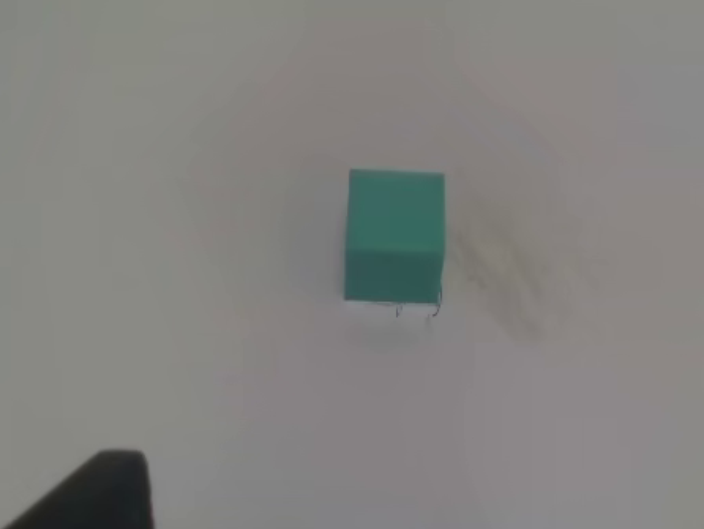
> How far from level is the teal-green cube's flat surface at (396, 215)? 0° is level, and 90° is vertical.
4°
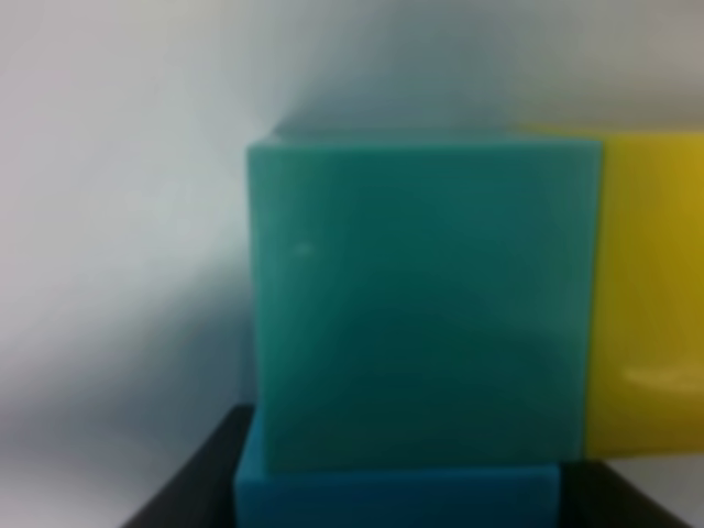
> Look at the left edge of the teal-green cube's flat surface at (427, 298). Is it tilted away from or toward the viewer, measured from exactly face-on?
toward
